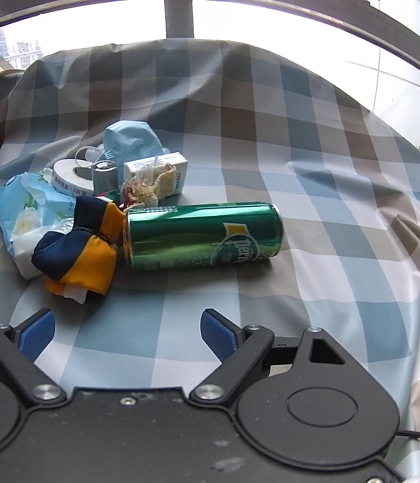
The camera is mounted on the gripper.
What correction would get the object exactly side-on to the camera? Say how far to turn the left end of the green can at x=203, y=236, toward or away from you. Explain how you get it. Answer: Ends: left x=123, y=245; right x=283, y=227
Axis, right to left (right, down, forward): (-0.96, 0.11, -0.25)
Result: turn it 15 degrees away from me
